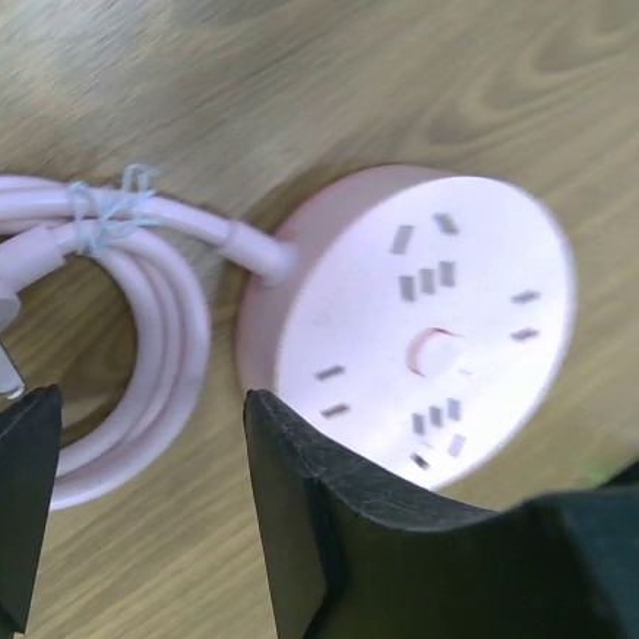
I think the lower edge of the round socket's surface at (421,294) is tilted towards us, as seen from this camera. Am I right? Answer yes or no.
no
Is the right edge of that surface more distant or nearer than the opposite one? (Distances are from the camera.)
more distant
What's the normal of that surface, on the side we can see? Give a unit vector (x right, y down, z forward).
(0.47, 0.31, -0.83)
